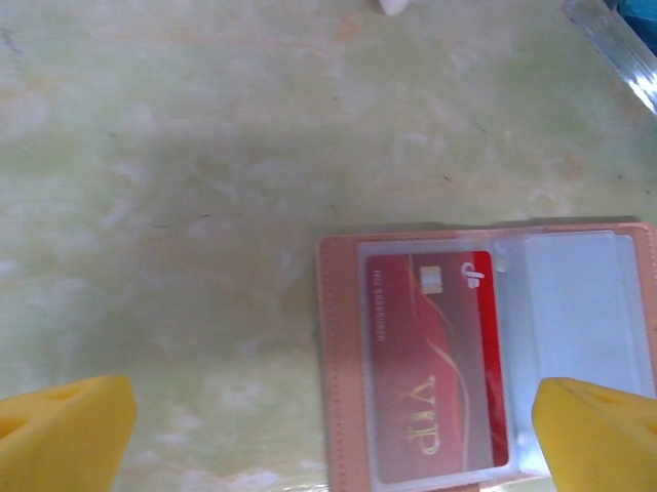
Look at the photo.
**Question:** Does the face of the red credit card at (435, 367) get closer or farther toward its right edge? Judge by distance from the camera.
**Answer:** Farther

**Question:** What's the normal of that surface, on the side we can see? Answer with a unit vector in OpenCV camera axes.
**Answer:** x=0.19, y=-0.09, z=-0.98

